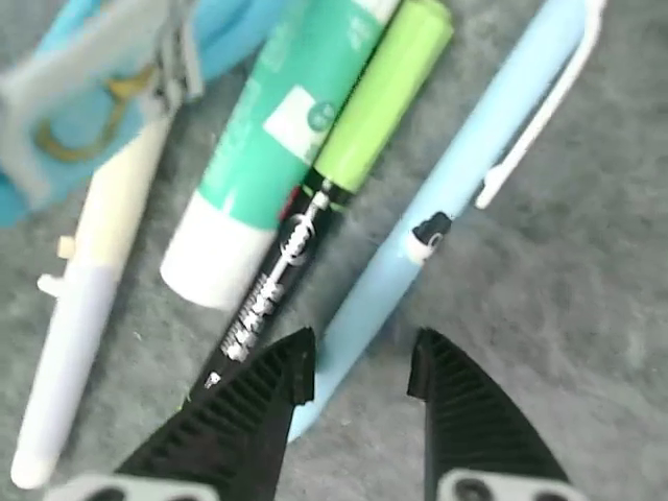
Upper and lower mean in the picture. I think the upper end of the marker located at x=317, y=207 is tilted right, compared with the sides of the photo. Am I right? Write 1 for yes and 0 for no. 1
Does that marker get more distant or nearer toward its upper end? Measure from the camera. Nearer
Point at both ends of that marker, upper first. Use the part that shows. x=438, y=1 and x=201, y=403
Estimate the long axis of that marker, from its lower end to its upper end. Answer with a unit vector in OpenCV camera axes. x=0.50, y=-0.80, z=-0.33
